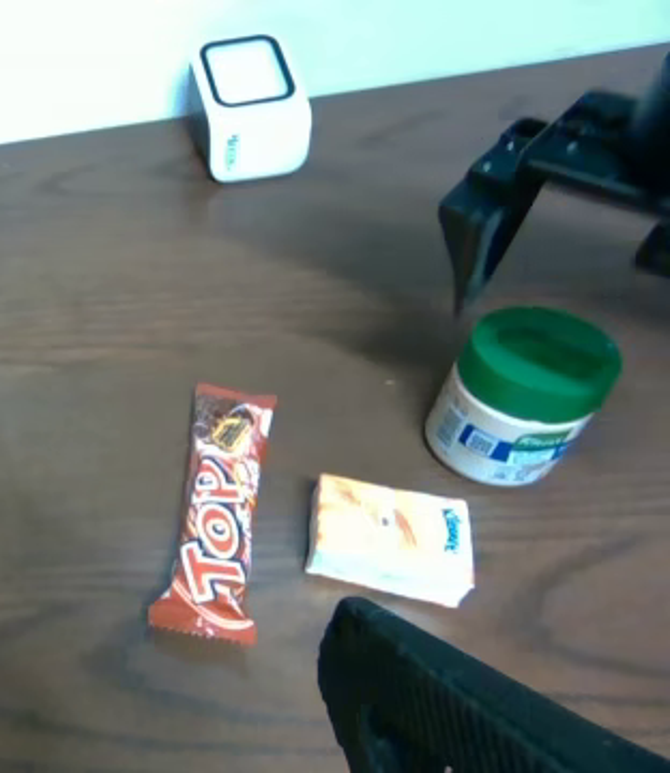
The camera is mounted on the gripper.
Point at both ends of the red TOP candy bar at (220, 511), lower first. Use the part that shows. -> (201, 636) and (237, 390)
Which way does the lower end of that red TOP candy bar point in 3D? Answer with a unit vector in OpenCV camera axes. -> [-0.02, 0.76, -0.65]
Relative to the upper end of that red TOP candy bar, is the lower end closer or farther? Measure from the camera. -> Closer.
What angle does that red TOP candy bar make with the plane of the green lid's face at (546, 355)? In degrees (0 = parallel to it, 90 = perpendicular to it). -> 1°.
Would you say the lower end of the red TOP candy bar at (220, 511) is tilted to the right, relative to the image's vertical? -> No.
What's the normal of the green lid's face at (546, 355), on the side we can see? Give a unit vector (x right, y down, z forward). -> [0.19, -0.62, -0.76]
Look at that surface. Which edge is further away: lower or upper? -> The upper edge.
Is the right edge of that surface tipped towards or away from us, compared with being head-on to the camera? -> Away from us.
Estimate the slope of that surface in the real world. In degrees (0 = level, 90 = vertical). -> 4°.
